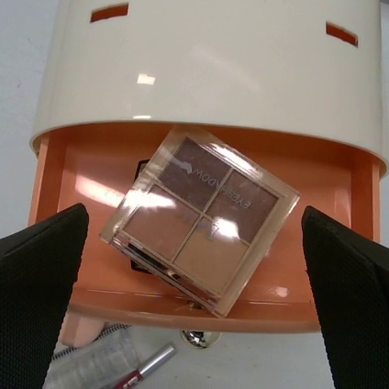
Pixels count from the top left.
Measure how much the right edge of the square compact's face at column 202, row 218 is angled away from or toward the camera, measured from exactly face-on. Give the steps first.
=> Normal (right, down, forward): [0.00, -0.09, -1.00]
Result: away by 1 degree
